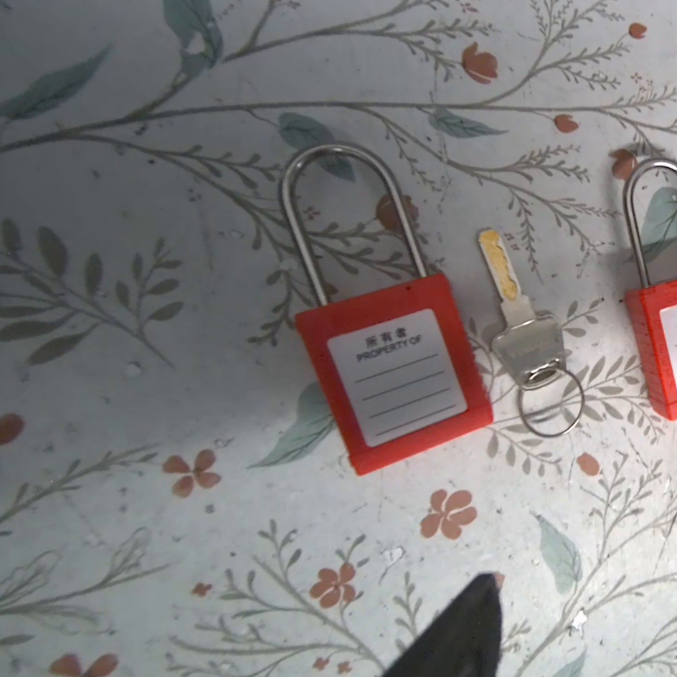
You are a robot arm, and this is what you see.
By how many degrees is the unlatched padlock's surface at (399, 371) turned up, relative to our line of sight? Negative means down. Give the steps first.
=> Normal (right, down, forward): [-0.22, 0.06, -0.97]
Result: -7
